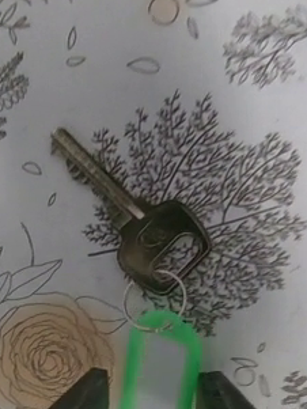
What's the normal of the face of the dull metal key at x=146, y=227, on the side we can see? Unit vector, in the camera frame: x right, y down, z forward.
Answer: (-0.06, 0.04, -1.00)
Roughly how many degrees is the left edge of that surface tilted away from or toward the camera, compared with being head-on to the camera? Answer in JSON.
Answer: {"direction": "away", "degrees": 4}
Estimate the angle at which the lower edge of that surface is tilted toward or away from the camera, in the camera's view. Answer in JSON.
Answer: {"direction": "away", "degrees": 5}
